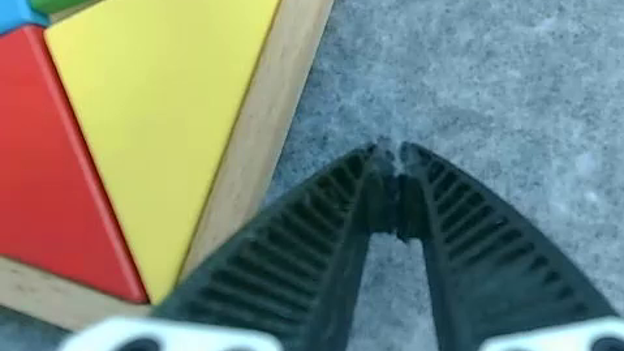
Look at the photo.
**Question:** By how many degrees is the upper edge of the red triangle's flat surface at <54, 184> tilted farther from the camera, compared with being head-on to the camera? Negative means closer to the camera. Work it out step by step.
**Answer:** Normal (right, down, forward): [-0.23, 0.05, -0.97]
Result: -2

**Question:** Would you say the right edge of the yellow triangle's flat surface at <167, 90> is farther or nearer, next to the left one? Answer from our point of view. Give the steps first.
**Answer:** Normal (right, down, forward): [-0.19, 0.03, -0.98]
Result: nearer

